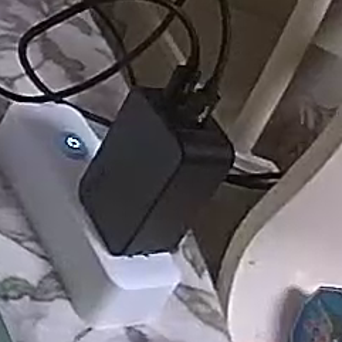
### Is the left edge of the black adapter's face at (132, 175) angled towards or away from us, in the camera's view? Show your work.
Normal (right, down, forward): [-0.68, 0.06, -0.73]
Result: away

